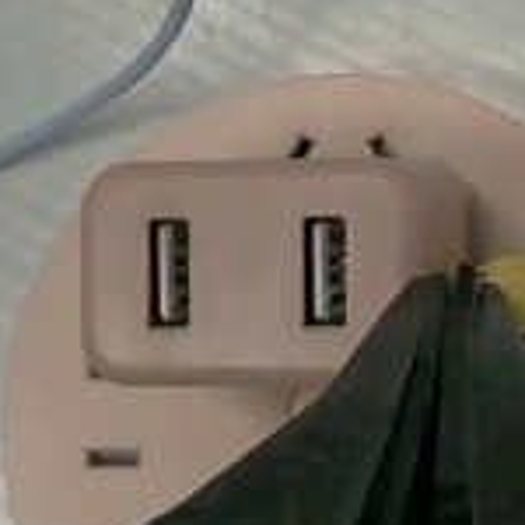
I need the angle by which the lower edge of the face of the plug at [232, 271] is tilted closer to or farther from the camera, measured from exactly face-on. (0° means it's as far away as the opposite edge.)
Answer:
Closer to the camera by 1 degree
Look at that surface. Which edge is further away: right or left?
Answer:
The left edge
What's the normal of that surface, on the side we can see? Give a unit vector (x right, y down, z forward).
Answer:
x=-0.27, y=-0.02, z=-0.96
